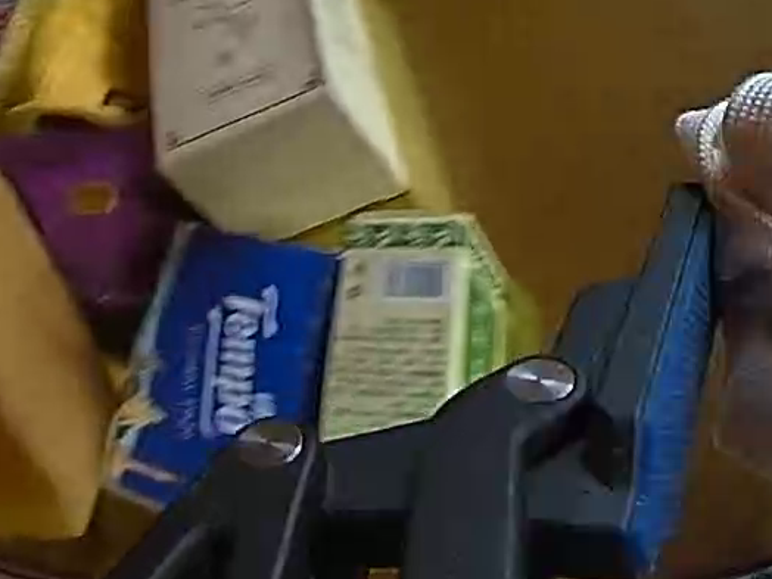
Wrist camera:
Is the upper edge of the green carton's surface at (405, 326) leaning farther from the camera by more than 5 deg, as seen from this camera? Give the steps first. Normal (right, down, forward): x=-0.36, y=-0.42, z=-0.83
Result: Yes
